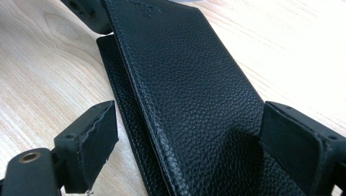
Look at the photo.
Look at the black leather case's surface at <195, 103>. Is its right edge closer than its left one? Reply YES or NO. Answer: NO
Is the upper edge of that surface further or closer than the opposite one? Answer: further
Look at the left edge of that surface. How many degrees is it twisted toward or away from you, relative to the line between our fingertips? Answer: toward me by 18°
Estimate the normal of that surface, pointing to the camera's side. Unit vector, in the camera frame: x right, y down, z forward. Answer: [0.32, -0.49, -0.81]
